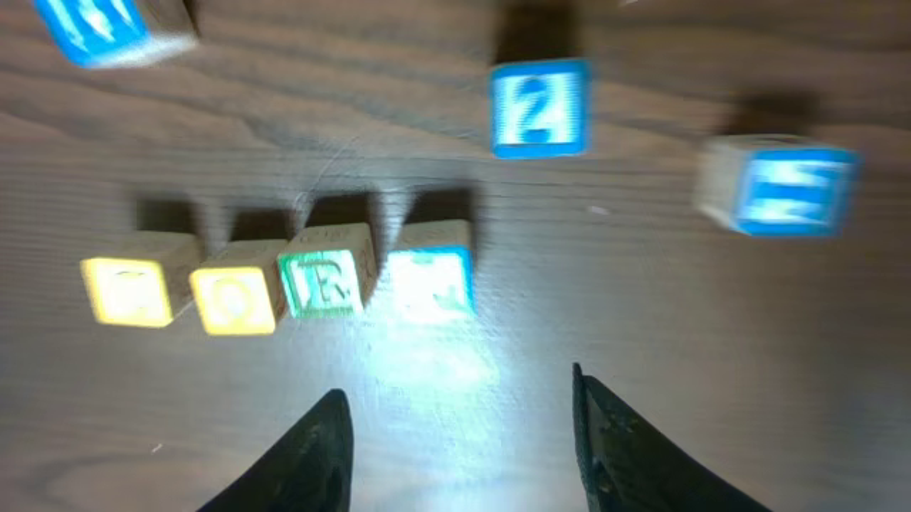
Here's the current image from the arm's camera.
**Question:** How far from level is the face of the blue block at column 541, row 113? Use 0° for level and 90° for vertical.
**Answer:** 0°

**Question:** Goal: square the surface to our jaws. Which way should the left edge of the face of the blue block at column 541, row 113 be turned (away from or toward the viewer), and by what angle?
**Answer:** Turn it 3° toward the viewer

